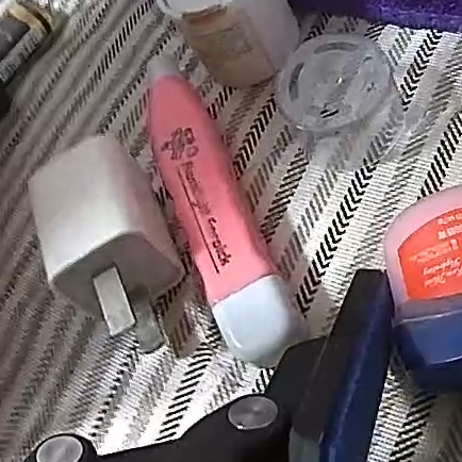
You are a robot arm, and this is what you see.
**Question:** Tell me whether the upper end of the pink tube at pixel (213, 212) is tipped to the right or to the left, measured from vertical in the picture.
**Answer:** Left.

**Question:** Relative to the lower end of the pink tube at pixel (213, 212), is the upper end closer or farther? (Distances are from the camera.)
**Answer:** Farther.

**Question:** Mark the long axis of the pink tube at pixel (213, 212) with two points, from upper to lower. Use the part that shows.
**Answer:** (157, 58) and (280, 360)

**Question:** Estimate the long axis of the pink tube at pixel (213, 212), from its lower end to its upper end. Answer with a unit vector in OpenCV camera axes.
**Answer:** x=-0.33, y=-0.77, z=0.54

